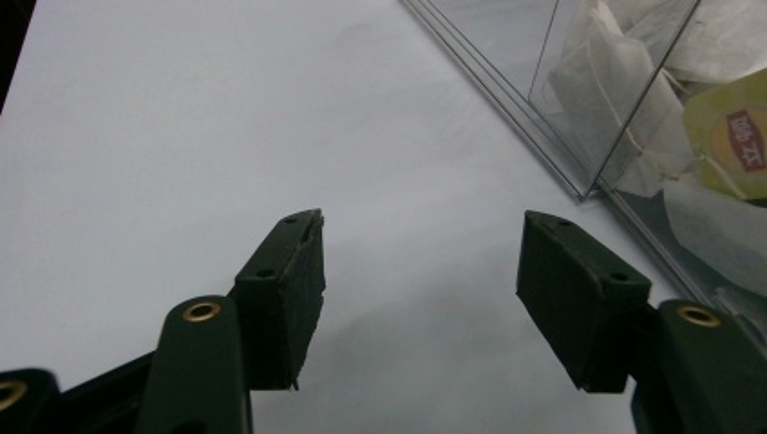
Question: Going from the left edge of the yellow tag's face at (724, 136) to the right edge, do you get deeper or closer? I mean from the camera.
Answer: Closer.

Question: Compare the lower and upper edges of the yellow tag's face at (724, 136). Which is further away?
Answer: The lower edge.

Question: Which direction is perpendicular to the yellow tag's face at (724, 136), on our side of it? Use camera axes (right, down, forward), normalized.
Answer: (-0.93, 0.26, -0.26)

